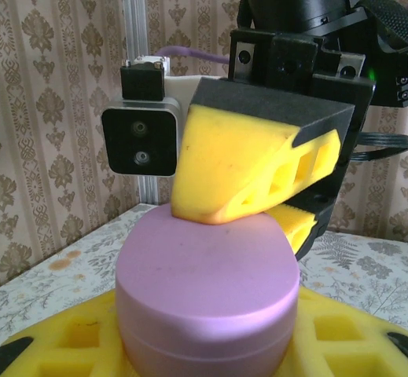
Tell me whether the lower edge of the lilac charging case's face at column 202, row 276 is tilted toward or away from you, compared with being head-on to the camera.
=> toward me
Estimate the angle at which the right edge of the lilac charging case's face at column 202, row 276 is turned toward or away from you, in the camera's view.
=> 1 degree away from me
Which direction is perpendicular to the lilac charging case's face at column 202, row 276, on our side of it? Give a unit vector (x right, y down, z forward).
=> (0.01, -0.92, -0.39)
